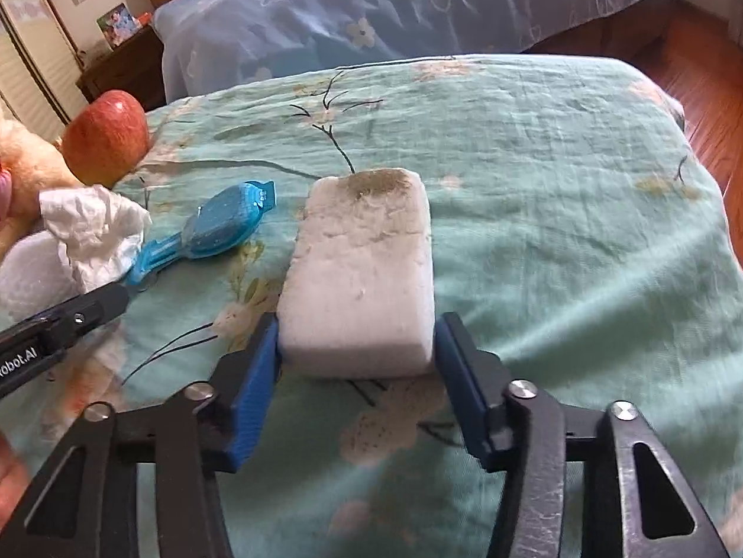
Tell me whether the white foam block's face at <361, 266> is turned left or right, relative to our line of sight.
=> Left
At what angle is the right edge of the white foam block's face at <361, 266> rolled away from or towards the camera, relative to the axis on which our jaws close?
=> 13 degrees towards
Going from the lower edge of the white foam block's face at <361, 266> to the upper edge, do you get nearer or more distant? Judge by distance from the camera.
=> More distant
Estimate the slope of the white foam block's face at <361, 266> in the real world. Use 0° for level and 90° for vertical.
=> 5 degrees
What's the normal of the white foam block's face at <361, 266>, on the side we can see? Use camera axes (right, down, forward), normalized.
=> (-0.18, -0.56, -0.81)
